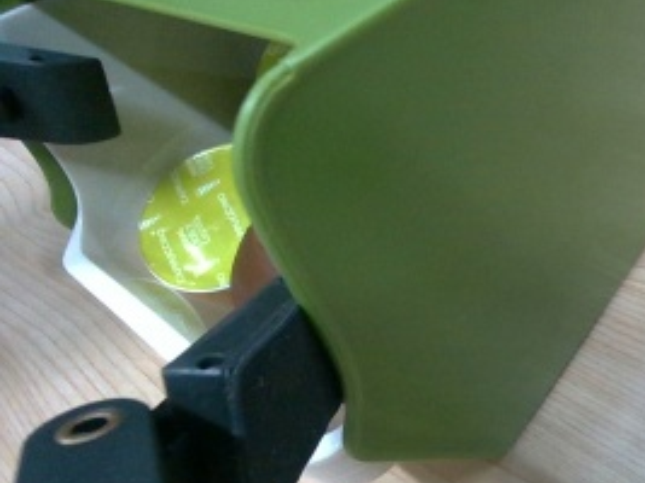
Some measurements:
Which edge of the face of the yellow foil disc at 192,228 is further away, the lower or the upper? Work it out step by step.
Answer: Normal (right, down, forward): (-0.40, -0.44, -0.80)
Result: Upper.
